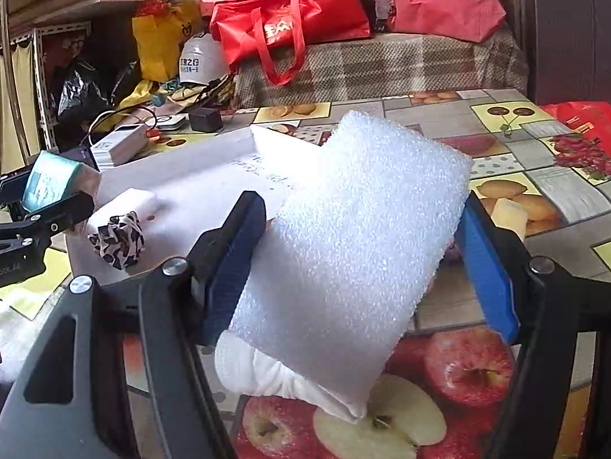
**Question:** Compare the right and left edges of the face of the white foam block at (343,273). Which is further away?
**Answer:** left

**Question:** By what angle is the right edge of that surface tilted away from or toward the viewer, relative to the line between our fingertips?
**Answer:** 6 deg toward

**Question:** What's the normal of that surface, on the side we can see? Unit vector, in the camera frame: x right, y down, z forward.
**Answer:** [-0.25, -0.08, -0.97]

